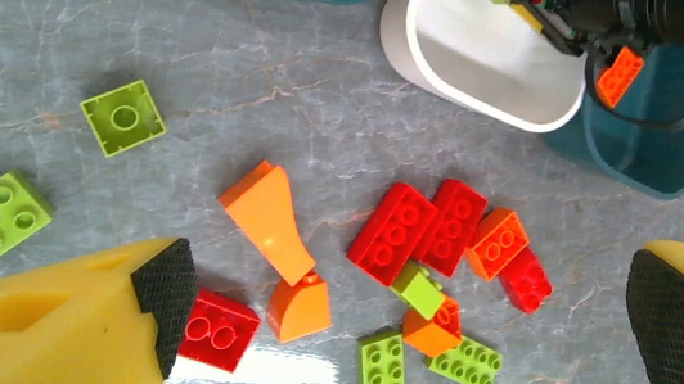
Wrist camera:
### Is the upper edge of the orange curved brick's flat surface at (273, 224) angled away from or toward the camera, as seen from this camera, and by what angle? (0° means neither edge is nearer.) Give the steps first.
Normal (right, down, forward): [0.37, 0.18, -0.91]
Result: Toward the camera by 14 degrees.

